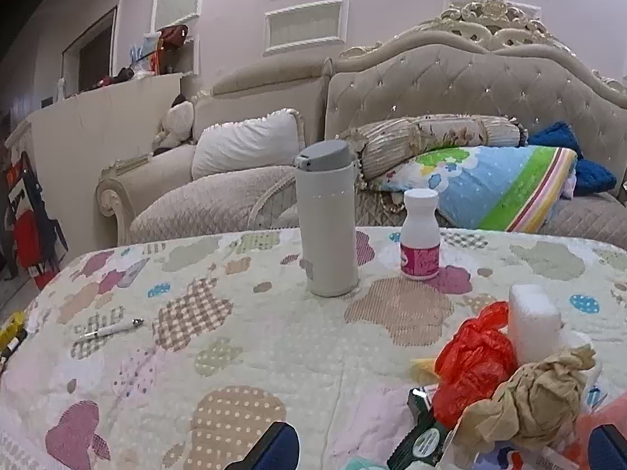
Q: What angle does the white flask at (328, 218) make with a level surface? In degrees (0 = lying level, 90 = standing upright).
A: 88°.
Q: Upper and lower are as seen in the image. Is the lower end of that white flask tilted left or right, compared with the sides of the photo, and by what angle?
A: Right by 4°.
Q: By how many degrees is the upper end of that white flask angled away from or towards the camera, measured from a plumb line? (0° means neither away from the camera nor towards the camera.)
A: Towards the camera by 2°.
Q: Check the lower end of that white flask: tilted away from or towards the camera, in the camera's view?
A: Away from the camera.
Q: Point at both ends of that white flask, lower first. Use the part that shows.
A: (335, 297) and (325, 140)
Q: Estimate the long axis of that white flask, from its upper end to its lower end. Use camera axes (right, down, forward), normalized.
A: (0.11, 0.90, 0.42)
